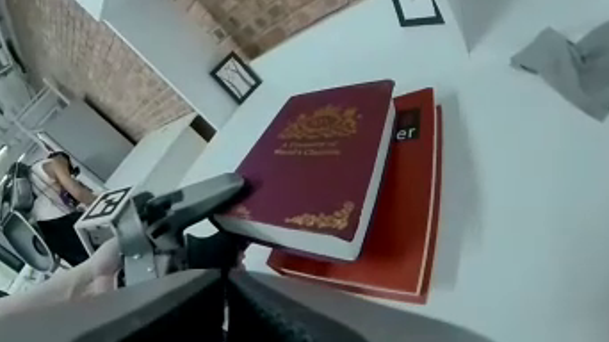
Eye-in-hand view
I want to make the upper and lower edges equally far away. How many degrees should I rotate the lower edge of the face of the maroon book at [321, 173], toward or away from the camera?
turn it away from the camera by 46°
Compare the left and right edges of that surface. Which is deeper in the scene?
left
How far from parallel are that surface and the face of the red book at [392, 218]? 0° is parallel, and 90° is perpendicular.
15°
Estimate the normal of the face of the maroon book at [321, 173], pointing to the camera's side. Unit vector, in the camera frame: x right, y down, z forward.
x=-0.29, y=-0.71, z=-0.64
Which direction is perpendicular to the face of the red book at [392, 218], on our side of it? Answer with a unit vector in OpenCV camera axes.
x=-0.53, y=-0.59, z=-0.61
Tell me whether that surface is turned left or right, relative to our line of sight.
left
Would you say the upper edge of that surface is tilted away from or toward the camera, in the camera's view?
away
